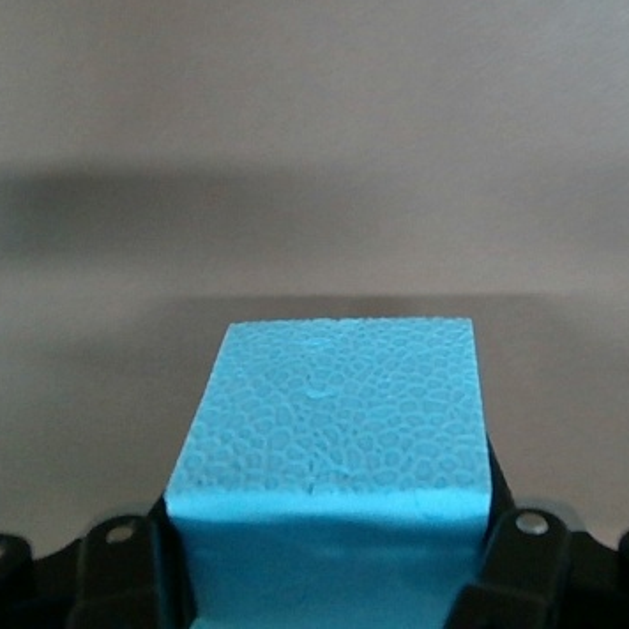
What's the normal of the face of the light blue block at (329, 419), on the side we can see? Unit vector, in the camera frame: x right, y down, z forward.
[-0.07, -0.86, -0.50]

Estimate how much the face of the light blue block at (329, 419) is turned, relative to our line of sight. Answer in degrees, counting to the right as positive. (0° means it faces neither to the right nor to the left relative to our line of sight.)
-6

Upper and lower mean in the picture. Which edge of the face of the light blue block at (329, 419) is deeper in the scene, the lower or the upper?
Upper.

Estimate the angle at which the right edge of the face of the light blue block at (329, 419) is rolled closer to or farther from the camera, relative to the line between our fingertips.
Closer by 1°.

